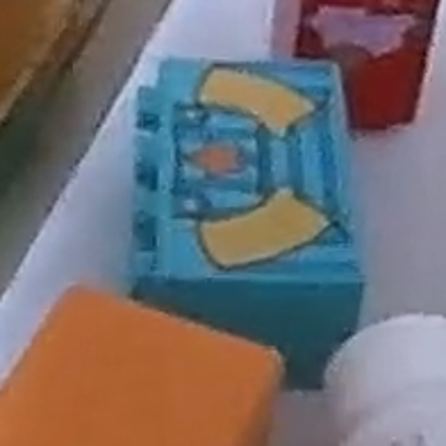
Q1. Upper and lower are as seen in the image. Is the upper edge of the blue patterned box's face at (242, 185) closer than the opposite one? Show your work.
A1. Normal (right, down, forward): (0.07, -0.69, -0.72)
Result: No.

